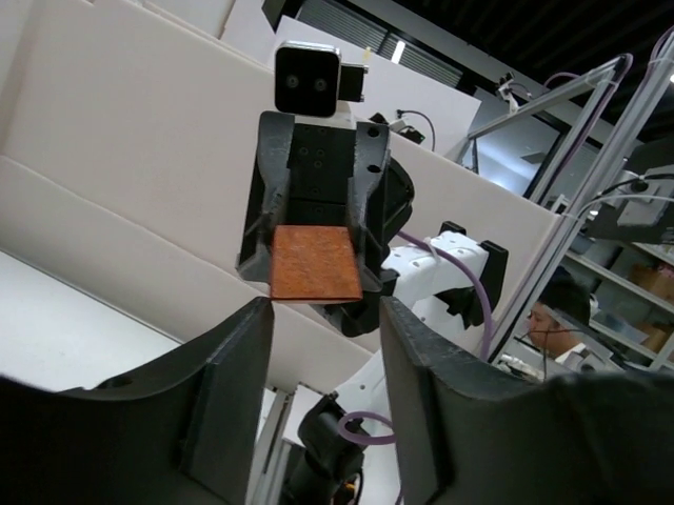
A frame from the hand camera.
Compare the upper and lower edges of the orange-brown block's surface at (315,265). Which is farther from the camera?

Upper.

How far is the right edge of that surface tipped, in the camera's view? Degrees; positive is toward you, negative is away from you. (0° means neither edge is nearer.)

-1

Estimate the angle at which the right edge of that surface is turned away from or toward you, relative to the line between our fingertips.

Away by 4°.

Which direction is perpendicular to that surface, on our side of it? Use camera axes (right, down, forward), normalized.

x=0.05, y=-0.74, z=-0.67

